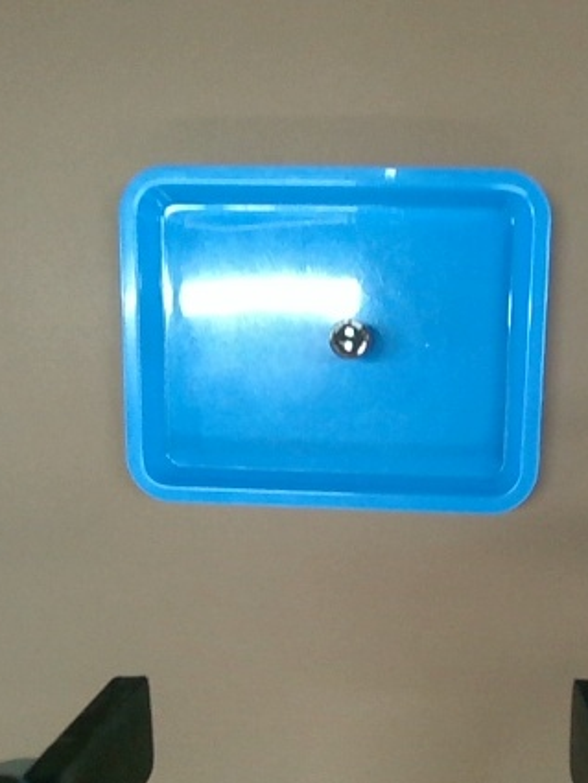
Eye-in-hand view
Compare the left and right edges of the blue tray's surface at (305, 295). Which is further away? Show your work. Normal (right, down, forward): x=-0.20, y=0.07, z=-0.98
Result: left
